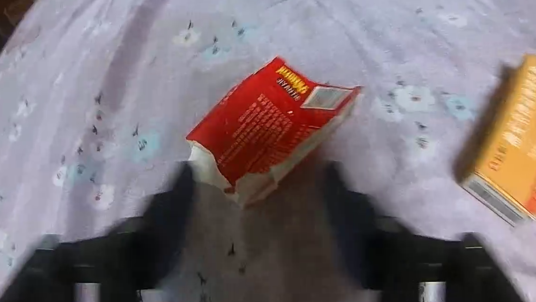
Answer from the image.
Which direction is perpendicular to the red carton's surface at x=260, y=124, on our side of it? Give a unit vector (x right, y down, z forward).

x=0.12, y=-0.20, z=-0.97

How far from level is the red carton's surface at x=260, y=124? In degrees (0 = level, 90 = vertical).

23 degrees

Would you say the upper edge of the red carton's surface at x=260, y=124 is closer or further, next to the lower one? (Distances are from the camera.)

Further

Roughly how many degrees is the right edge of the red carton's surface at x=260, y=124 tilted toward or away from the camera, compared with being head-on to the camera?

Away by 6 degrees

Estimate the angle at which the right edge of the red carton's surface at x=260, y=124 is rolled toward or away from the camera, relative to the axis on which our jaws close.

Away by 5 degrees

